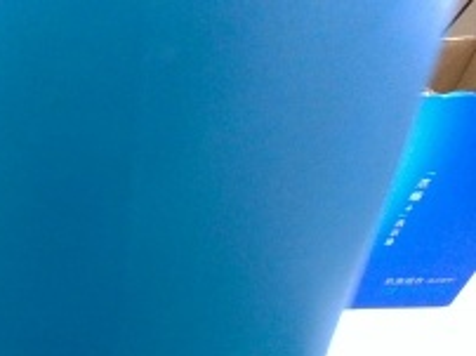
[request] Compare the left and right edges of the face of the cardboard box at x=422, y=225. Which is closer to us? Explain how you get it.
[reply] Normal (right, down, forward): [0.34, 0.50, -0.80]
Result: The left edge
